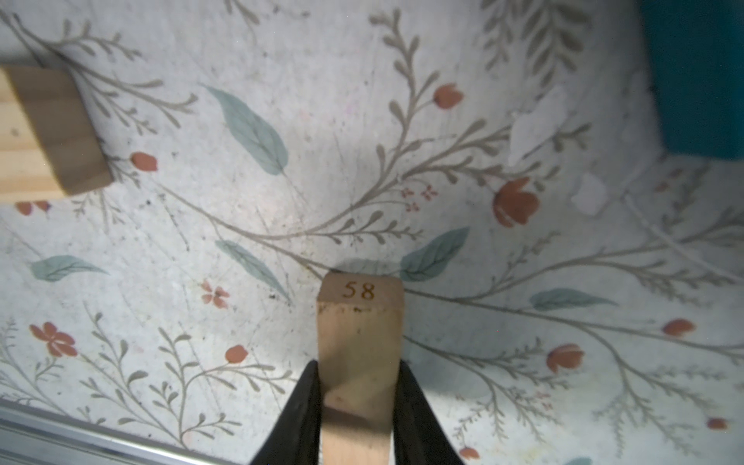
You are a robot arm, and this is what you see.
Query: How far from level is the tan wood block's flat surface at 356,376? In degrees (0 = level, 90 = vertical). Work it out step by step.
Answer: Normal (right, down, forward): (-0.05, 0.34, -0.94)
Up: (-0.05, 0.39, -0.92)
Result: 3 degrees
